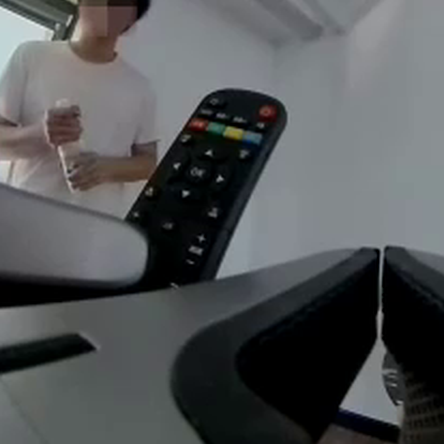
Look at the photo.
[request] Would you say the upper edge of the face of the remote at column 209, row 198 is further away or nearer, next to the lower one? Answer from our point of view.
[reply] further away
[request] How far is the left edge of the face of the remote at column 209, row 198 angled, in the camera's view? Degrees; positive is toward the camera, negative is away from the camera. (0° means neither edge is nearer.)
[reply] -16
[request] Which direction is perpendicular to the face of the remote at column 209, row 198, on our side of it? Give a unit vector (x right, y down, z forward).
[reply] [-0.23, -0.40, -0.89]
